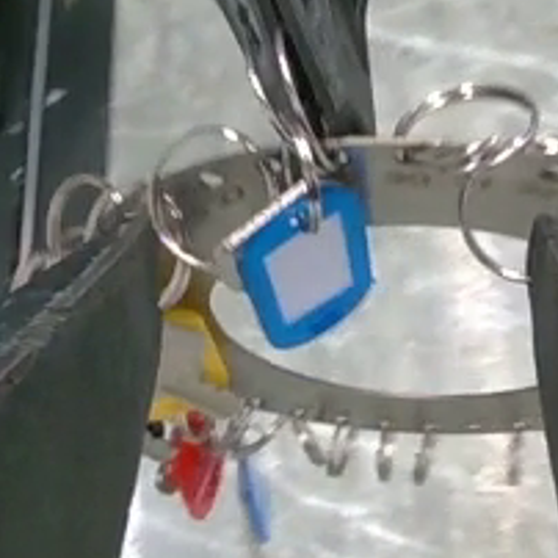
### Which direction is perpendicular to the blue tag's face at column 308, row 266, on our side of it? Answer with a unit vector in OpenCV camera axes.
(0.28, 0.44, -0.85)

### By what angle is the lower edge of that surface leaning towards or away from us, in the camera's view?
Away by 27 degrees.

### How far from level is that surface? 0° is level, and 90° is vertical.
54 degrees.

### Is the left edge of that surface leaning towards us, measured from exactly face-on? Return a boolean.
True

